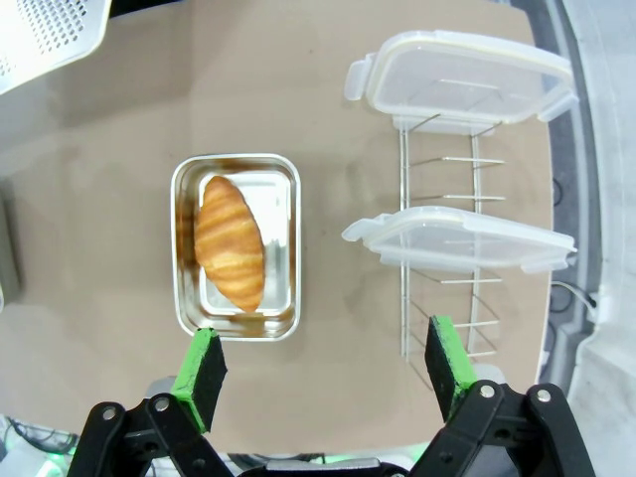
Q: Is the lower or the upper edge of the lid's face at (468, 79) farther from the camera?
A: Lower
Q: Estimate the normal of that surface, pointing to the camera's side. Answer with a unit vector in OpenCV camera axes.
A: (0.01, 1.00, -0.04)
